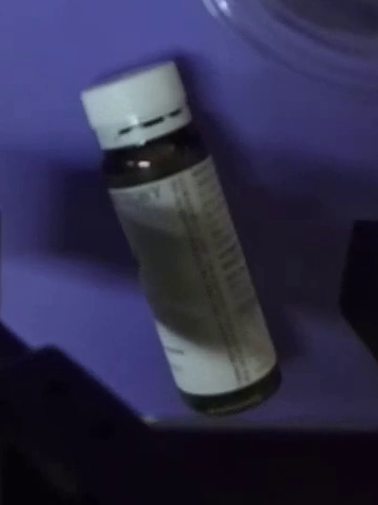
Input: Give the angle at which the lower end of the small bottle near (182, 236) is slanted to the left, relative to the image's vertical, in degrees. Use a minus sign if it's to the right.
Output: -18
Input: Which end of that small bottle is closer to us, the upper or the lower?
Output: the upper end
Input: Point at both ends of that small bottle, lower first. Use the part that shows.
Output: (238, 412) and (129, 72)
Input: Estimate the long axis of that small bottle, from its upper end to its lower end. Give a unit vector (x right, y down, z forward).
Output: [0.28, 0.91, 0.32]
